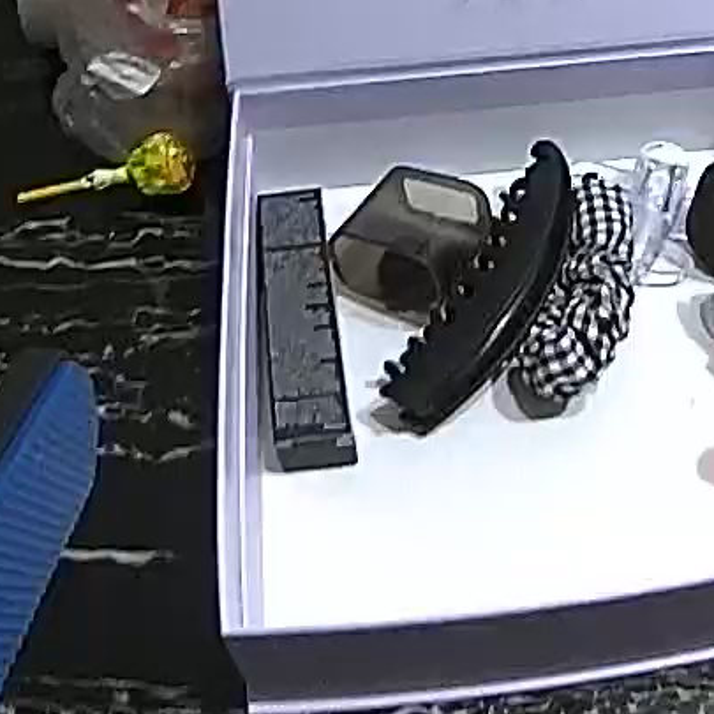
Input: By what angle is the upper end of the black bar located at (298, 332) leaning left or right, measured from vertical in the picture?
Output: left by 4 degrees
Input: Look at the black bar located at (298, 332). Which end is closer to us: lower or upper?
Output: the lower end
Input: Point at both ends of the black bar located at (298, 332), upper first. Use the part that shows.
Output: (290, 192) and (307, 472)
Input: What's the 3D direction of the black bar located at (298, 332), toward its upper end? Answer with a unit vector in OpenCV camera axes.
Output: x=-0.08, y=-0.78, z=0.61
